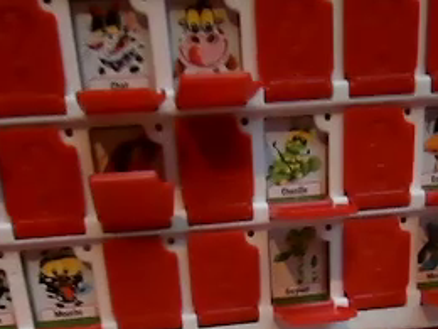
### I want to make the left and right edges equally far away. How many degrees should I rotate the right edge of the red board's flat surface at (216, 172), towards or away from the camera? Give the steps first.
Normal (right, down, forward): x=0.14, y=-0.04, z=-0.99
Result: turn it 8 degrees towards the camera

